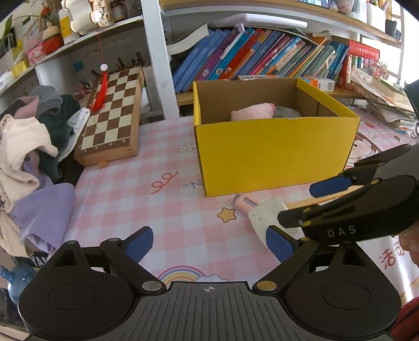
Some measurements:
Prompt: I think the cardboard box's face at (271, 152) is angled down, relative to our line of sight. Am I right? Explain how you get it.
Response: Normal (right, down, forward): (0.08, 0.65, -0.76)
Result: yes

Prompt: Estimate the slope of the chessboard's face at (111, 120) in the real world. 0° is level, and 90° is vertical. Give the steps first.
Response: Normal (right, down, forward): (-0.04, -0.41, -0.91)
Up: (-0.10, -0.76, -0.65)
Result: 25 degrees

